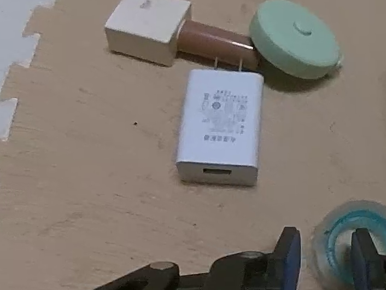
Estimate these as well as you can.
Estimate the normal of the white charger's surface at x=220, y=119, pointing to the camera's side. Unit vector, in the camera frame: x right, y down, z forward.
x=-0.05, y=-0.41, z=-0.91

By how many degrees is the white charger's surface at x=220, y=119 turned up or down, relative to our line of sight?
up by 28°

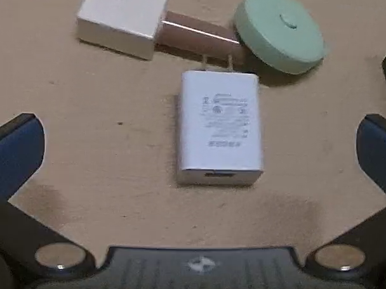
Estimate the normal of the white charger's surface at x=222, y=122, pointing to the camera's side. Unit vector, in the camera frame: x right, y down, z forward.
x=0.16, y=-0.32, z=-0.94

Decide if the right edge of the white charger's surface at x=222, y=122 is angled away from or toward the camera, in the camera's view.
away

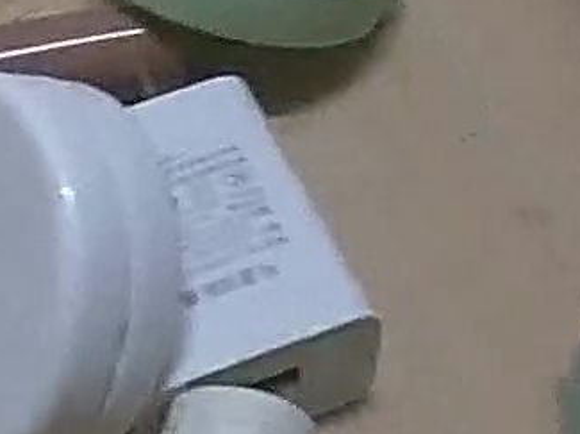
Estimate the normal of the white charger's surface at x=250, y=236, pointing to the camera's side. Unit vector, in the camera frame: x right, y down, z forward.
x=0.10, y=-0.58, z=-0.81

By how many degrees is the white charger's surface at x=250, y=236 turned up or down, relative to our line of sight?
up by 35°

